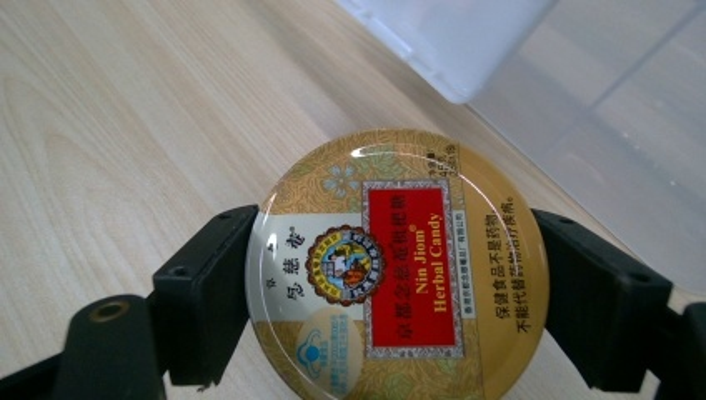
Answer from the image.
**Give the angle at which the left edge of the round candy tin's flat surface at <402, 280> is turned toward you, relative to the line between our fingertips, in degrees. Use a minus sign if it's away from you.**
-2

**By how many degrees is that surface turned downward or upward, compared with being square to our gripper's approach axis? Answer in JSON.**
{"direction": "up", "degrees": 31}

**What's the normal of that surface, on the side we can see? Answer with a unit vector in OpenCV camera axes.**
x=-0.02, y=-0.23, z=-0.97

